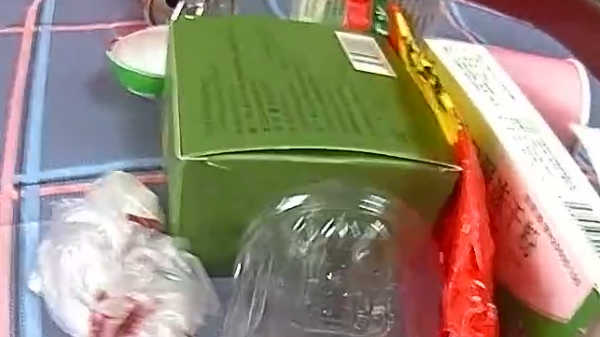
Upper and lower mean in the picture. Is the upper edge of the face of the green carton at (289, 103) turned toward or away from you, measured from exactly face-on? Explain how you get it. Normal (right, down, forward): (0.16, -0.74, -0.65)
Result: away
